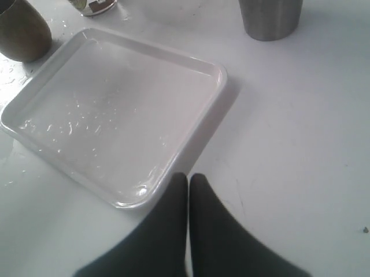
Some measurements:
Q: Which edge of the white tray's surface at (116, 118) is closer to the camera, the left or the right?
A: Right
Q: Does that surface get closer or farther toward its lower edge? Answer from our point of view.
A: Closer
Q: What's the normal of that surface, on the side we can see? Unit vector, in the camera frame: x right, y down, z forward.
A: x=-0.24, y=-0.48, z=-0.84
